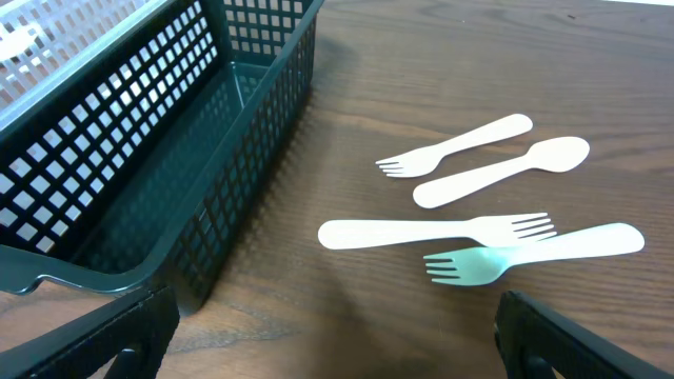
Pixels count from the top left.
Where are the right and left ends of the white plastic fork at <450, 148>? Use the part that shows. <530, 117> and <380, 175>
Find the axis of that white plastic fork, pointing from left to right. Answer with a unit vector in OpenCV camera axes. x=0.89, y=-0.35, z=0.29
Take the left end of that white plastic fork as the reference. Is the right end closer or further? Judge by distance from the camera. further
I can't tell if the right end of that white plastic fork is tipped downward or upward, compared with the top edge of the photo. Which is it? upward
